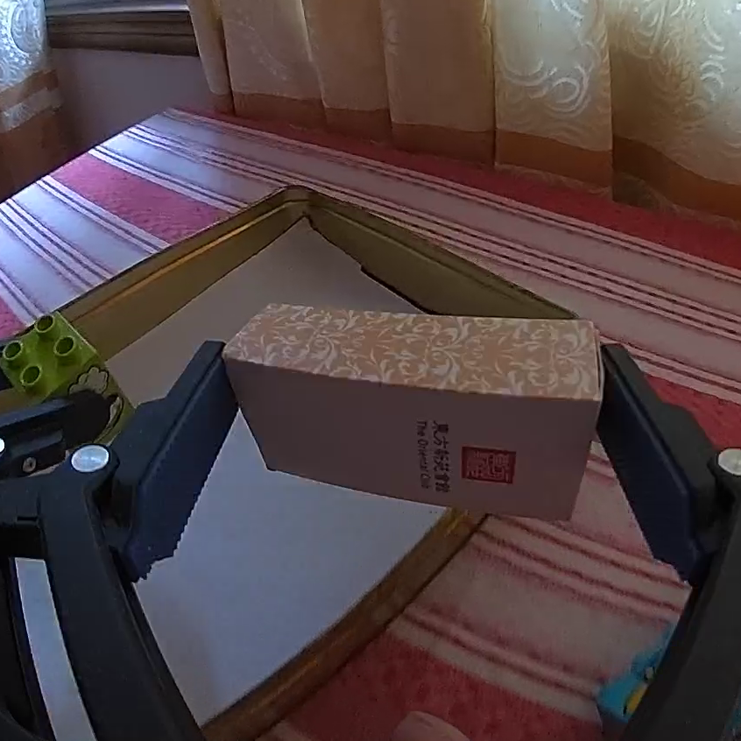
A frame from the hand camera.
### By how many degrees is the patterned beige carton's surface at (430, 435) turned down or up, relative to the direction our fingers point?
7 degrees down

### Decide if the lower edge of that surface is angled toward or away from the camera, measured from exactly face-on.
Away

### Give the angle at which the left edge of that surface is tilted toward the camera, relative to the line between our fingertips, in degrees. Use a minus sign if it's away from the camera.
-14

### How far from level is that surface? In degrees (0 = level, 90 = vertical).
79 degrees

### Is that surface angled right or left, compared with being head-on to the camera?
Left

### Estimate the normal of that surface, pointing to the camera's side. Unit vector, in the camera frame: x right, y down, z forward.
x=-0.30, y=0.61, z=-0.74

